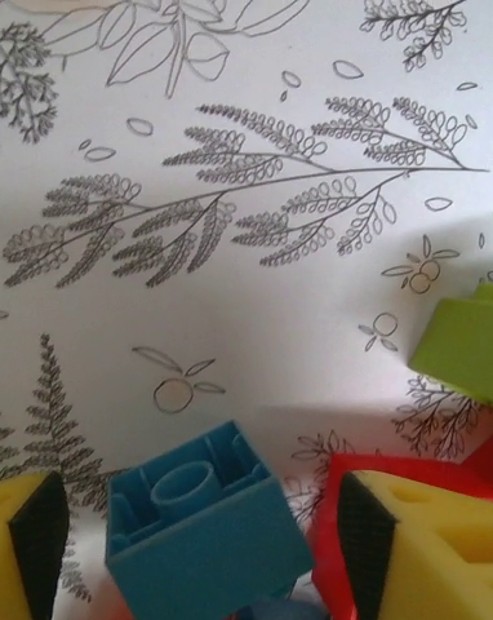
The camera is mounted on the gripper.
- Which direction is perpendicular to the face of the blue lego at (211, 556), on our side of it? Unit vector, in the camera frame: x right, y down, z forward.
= x=0.23, y=0.07, z=-0.97
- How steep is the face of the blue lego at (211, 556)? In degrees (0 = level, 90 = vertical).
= 2 degrees
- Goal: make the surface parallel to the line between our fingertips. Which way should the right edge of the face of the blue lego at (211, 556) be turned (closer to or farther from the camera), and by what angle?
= turn it 8 degrees closer to the camera
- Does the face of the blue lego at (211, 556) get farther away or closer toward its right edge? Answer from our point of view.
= farther away
